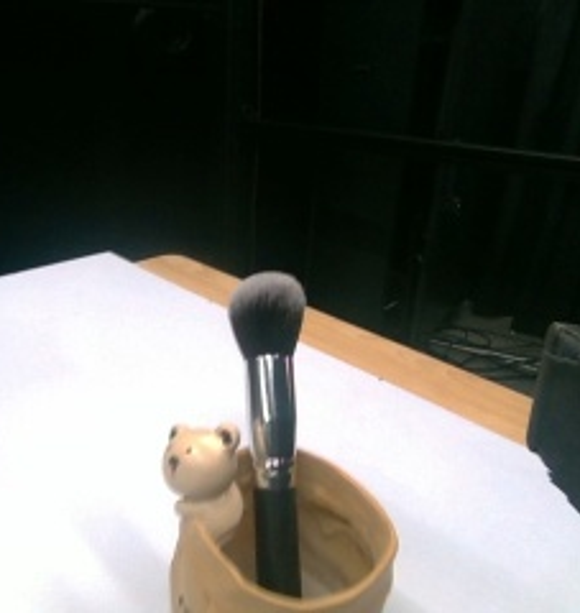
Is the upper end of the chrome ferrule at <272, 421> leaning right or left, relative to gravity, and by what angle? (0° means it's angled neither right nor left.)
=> Left by 8 deg.
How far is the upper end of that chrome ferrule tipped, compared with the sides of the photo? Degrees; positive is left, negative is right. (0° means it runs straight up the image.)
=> 2
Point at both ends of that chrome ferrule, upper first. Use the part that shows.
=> <269, 355> and <274, 489>
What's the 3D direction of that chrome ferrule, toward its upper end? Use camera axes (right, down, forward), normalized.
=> (-0.05, -0.97, 0.22)
